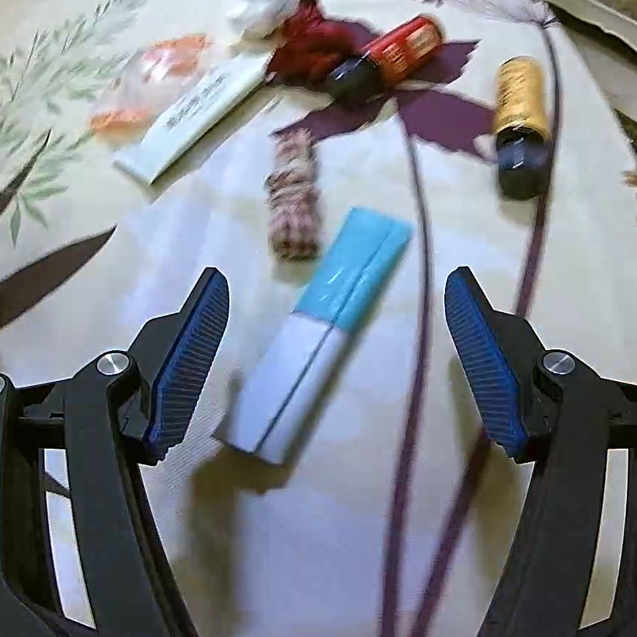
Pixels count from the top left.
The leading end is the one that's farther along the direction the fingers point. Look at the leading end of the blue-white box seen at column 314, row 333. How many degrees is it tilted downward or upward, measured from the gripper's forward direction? 30° up
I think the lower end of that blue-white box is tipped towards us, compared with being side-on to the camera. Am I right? yes
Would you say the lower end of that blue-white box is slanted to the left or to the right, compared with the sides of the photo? left
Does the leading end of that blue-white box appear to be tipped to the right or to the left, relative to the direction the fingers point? right
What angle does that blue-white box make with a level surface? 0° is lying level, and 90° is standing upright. 3°
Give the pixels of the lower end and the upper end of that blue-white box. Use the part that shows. column 243, row 452 and column 382, row 210
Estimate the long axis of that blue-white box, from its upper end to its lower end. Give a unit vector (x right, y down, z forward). x=-0.46, y=0.81, z=-0.37
